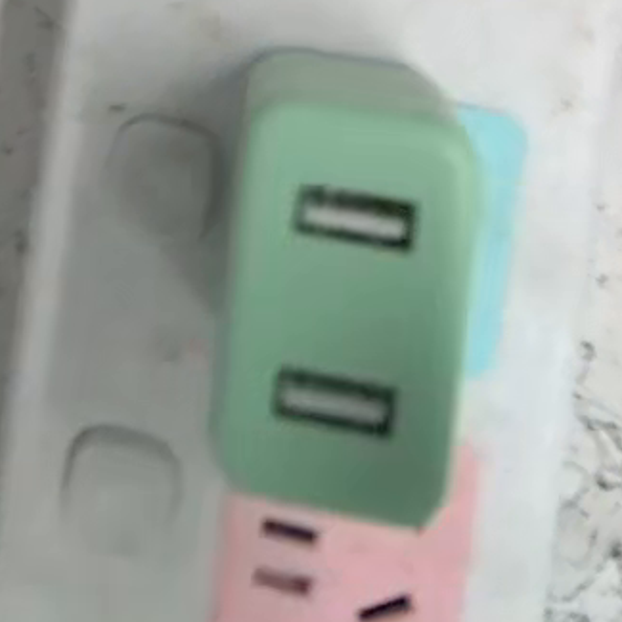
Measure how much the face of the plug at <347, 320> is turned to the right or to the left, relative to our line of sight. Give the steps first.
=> Normal (right, down, forward): (0.03, 0.31, -0.95)
Result: 3° to the right
